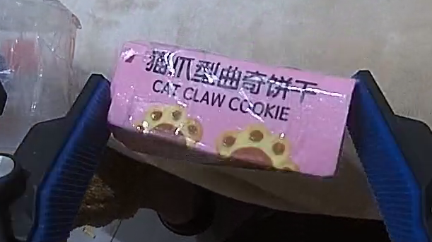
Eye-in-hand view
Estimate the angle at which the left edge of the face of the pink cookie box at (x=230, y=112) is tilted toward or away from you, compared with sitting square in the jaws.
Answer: Away by 18°
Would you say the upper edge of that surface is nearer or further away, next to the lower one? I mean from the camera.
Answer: Further away
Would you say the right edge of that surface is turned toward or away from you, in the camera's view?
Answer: Toward
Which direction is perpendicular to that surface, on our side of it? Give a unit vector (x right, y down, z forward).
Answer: (-0.33, -0.17, -0.93)
